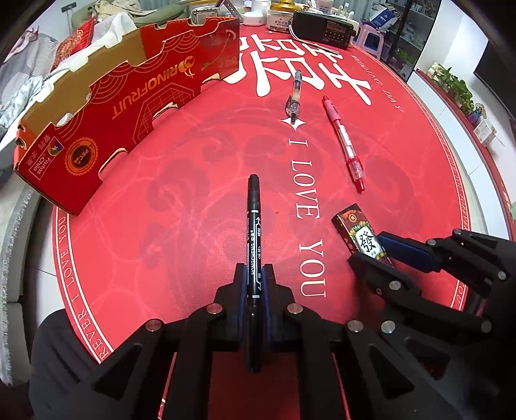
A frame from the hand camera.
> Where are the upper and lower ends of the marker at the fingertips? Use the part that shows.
(254, 174) and (254, 372)
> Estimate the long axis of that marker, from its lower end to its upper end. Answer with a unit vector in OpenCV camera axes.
[-0.01, -0.90, 0.44]
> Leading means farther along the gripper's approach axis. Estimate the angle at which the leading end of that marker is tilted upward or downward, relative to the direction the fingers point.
52° up
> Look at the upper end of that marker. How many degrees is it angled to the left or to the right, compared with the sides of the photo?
0°
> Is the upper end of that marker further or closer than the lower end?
Further
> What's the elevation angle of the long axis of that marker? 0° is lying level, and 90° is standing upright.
1°
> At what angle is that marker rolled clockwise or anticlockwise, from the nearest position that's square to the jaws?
0°
